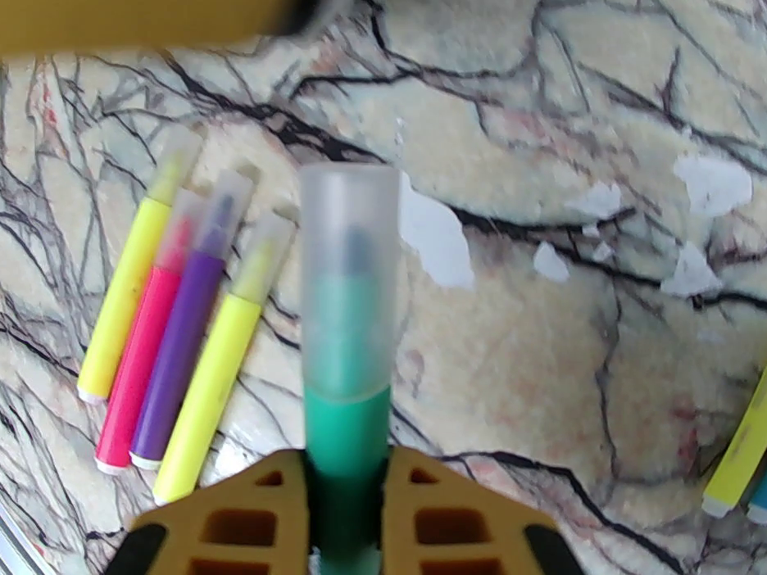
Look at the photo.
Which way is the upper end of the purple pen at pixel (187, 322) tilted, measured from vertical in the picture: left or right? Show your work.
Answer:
Ends: upper (238, 173); lower (143, 468)
Result: right
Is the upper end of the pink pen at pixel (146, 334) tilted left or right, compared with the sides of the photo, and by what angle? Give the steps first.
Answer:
Ends: upper (195, 193); lower (106, 472)
Result: 18° right
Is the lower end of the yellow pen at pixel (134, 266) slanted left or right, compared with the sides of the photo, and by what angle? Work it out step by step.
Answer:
Ends: lower (87, 403); upper (190, 129)
Result: 21° left
